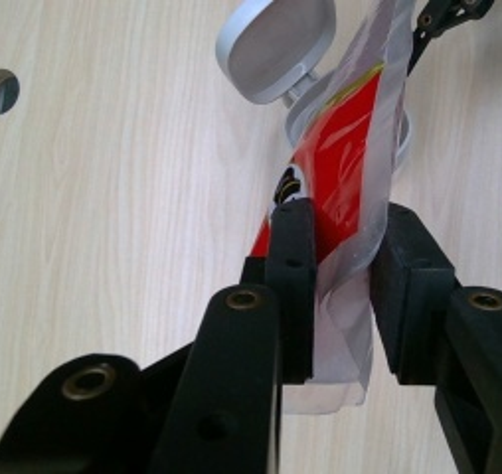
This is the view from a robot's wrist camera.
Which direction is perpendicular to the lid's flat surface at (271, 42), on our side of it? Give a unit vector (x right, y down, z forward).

[0.61, 0.73, -0.30]

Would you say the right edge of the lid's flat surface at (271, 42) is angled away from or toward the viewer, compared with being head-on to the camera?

Away.

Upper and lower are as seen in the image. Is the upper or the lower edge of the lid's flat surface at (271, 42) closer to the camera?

Upper.

